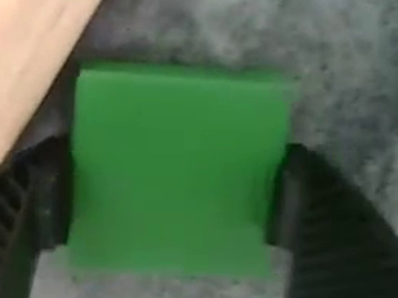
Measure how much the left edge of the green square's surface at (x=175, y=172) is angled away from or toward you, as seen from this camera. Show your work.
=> Normal (right, down, forward): [0.10, 0.42, -0.90]
Result: toward by 5°
